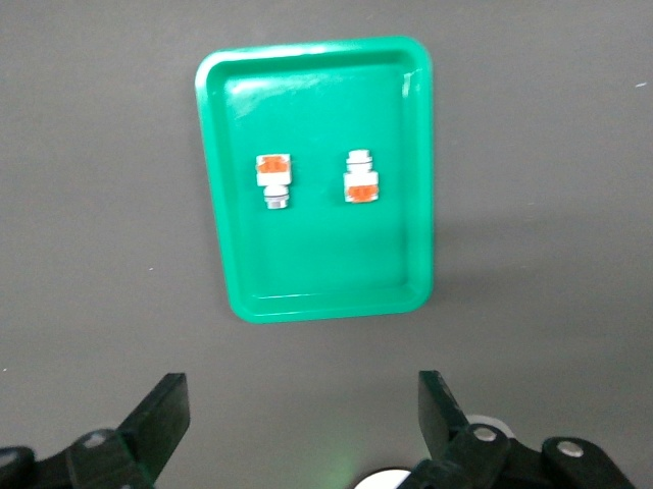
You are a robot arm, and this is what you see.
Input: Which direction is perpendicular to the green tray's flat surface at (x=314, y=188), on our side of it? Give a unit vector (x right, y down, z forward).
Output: x=0.01, y=0.27, z=-0.96
